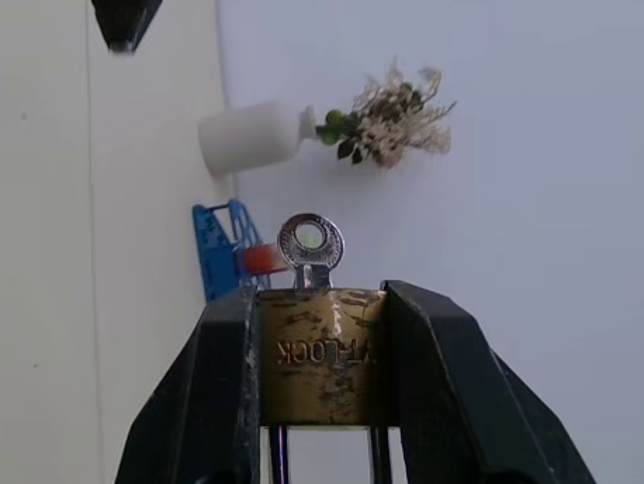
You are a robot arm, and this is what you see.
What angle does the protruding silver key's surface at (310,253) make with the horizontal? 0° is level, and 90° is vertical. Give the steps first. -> Normal (right, down, forward): [0.10, -0.38, -0.92]
Up: [0.97, -0.19, -0.13]
Result: 73°
